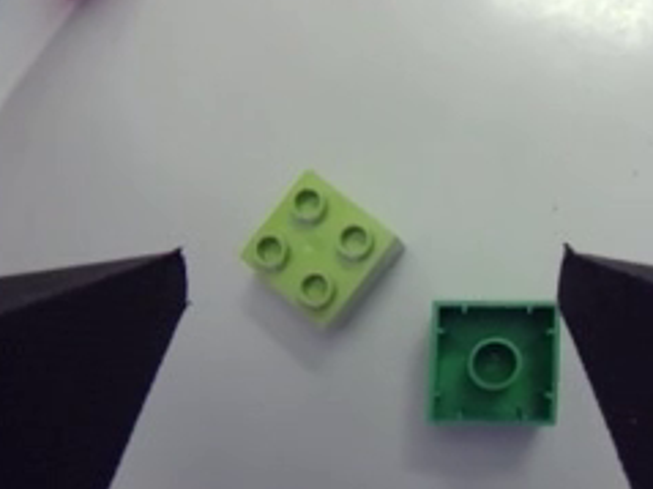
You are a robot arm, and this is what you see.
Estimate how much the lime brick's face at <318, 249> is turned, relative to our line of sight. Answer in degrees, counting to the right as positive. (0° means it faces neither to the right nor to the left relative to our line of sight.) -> -14
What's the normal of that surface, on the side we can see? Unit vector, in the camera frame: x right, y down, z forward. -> [-0.22, -0.14, -0.96]
